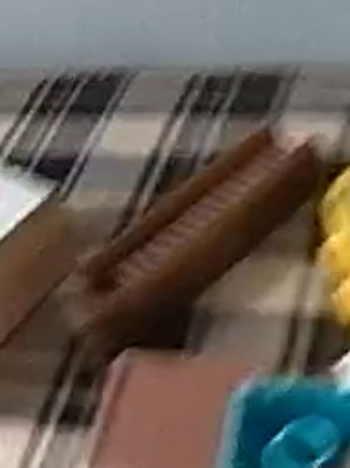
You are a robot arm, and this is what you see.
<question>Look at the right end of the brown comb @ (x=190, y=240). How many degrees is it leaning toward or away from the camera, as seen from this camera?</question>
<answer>away from the camera by 24 degrees</answer>
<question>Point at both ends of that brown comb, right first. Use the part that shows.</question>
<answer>(x=307, y=138) and (x=77, y=343)</answer>
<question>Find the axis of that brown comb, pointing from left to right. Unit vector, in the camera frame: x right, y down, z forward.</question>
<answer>[0.71, -0.58, 0.39]</answer>
